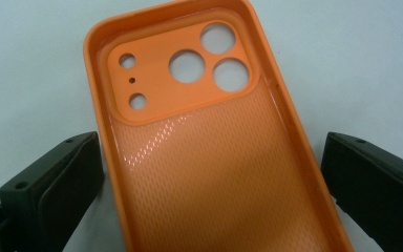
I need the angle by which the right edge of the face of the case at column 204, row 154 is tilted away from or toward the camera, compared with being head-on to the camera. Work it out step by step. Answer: Normal (right, down, forward): (0.07, -0.22, -0.97)
Result: away from the camera by 5°
